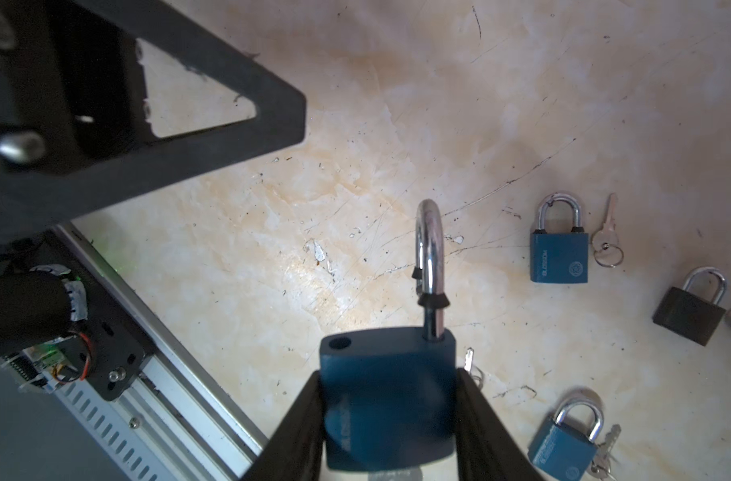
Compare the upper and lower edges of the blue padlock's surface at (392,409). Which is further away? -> The lower edge
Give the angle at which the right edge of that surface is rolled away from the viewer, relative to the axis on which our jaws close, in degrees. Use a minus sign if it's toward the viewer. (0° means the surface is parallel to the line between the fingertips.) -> 4
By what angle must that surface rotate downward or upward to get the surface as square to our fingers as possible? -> Turn it 22 deg downward
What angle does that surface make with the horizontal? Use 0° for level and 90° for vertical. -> 12 deg
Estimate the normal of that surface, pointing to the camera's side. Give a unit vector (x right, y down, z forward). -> (0.01, 0.10, -1.00)
